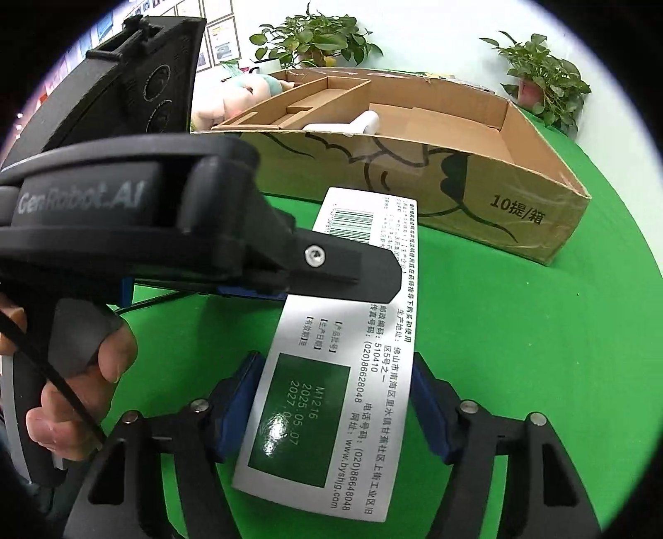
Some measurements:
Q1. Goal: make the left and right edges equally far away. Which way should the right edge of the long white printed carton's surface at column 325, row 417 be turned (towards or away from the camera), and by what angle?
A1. turn it away from the camera by 3°

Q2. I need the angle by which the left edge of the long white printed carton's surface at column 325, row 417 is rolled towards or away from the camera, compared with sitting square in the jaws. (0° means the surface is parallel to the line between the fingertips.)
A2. away by 1°

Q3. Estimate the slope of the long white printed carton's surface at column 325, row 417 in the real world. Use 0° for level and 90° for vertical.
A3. 4°

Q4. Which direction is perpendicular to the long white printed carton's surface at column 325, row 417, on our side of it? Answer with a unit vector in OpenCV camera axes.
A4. [-0.02, -0.55, -0.84]

